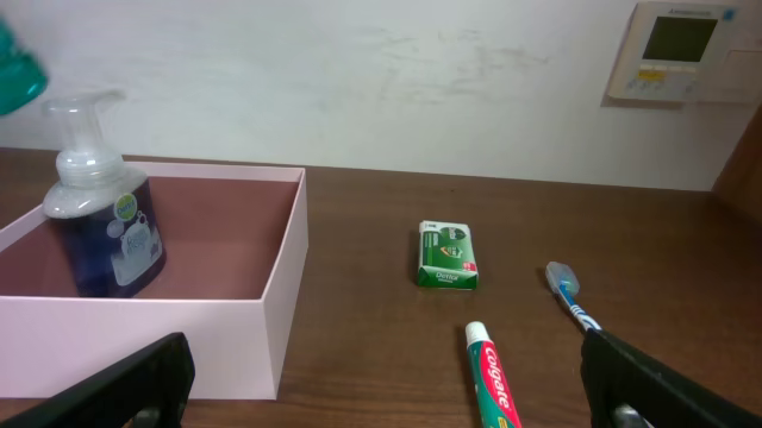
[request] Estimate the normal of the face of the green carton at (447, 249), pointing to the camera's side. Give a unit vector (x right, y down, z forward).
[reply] x=0.04, y=-0.85, z=-0.53
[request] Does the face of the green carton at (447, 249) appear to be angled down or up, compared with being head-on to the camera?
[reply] Up
